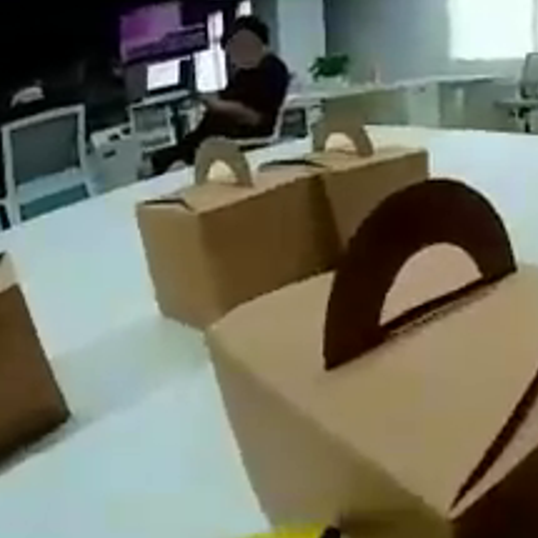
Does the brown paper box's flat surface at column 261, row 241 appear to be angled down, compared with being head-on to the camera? yep
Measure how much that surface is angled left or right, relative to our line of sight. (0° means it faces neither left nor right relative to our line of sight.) right by 33 deg
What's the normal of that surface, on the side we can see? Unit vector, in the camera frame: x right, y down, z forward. x=0.56, y=0.16, z=-0.81
